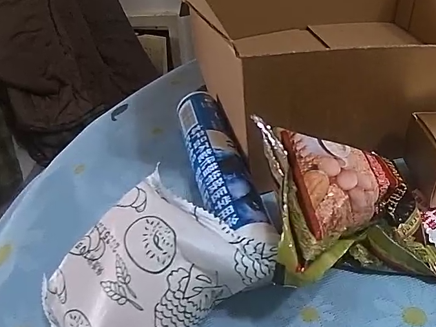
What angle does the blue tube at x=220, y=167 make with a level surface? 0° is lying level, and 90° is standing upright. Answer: 1°
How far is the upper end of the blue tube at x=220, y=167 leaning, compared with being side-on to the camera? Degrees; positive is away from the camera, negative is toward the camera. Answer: 53
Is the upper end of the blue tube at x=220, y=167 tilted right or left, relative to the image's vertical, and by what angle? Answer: 24° left
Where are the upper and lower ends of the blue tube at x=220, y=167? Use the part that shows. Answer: x=189, y=93 and x=255, y=241
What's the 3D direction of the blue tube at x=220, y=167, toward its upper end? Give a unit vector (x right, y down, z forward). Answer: x=-0.26, y=-0.57, z=0.78
